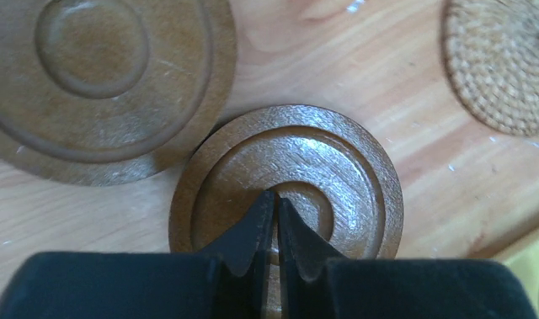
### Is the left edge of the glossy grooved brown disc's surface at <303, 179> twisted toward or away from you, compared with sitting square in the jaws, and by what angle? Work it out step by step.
Normal (right, down, forward): (0.09, 0.18, -0.98)
Line between the fingertips: (1.00, 0.02, -0.02)
Result: 7° toward

